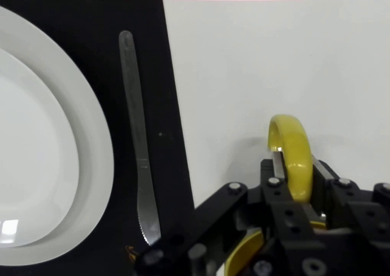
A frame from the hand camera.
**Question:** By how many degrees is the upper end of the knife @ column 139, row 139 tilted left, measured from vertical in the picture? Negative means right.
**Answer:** 7

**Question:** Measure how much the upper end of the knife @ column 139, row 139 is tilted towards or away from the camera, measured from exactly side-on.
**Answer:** Towards by 16 degrees.

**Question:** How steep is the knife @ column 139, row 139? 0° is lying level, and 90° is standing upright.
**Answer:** 0 degrees.

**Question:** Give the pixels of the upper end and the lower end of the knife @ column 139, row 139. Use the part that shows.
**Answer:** column 126, row 30 and column 151, row 245

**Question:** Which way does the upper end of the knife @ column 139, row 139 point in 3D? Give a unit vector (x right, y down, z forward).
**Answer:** x=-0.06, y=-0.97, z=-0.25

